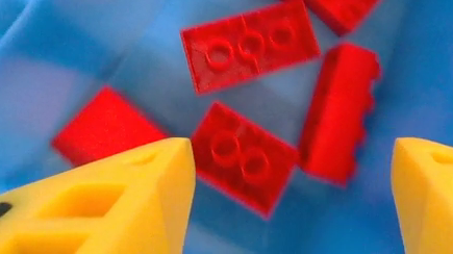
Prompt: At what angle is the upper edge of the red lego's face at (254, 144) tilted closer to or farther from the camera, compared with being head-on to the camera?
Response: 6° closer

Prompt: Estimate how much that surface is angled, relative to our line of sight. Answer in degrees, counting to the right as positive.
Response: 4

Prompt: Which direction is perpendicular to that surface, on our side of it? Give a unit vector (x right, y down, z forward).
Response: x=0.01, y=0.06, z=-1.00

